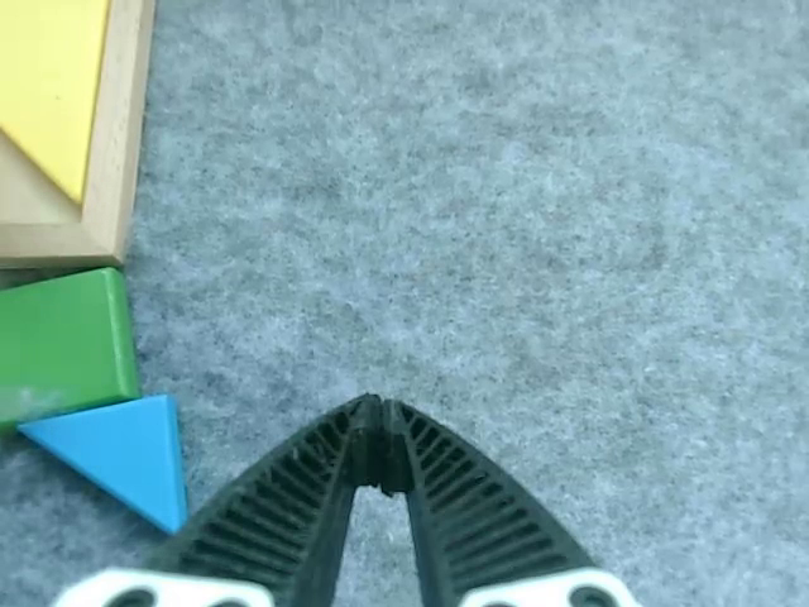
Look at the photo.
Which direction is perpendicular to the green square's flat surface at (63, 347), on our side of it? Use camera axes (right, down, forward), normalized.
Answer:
(0.03, -0.29, -0.96)
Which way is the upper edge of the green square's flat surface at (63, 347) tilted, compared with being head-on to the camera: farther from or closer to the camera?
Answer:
Farther from the camera
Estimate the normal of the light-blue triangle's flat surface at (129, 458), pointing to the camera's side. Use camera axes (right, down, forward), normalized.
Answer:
(0.06, -0.27, -0.96)
